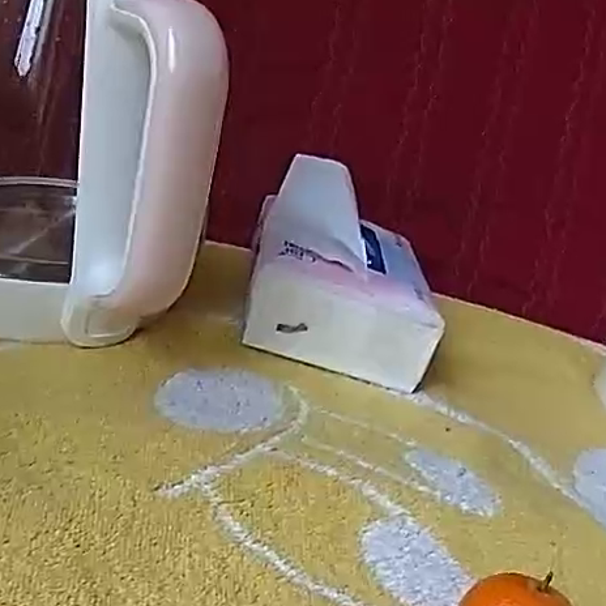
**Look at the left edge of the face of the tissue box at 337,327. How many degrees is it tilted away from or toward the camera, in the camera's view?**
Toward by 4 degrees.

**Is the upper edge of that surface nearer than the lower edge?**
Yes.

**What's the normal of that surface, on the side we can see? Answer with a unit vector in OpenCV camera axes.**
(0.03, 0.28, -0.96)

